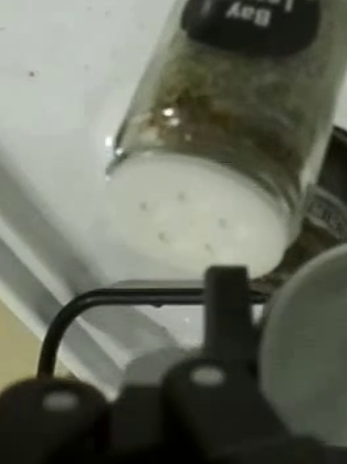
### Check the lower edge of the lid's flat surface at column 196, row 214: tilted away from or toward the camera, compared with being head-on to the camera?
Away.

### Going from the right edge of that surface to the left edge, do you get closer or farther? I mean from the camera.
Farther.

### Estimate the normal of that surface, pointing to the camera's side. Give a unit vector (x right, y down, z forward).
(-0.29, 0.76, -0.58)

